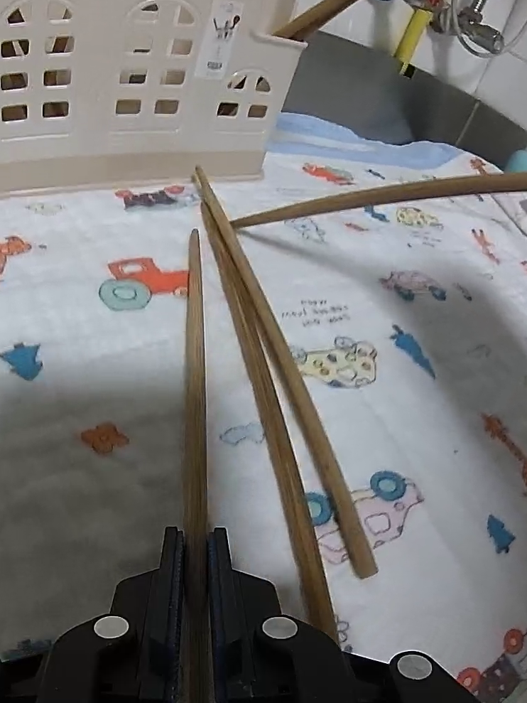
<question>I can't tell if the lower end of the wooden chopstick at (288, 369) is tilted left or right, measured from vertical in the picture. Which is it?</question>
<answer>Right</answer>
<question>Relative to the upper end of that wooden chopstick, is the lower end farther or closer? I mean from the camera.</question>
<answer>Closer</answer>
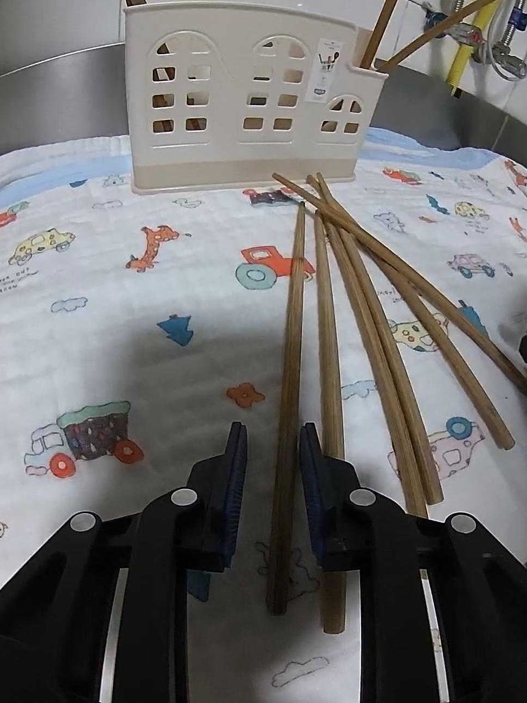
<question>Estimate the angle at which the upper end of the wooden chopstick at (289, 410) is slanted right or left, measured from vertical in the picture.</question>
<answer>4 degrees right</answer>
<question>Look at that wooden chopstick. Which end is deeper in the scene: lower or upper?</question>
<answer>Upper</answer>
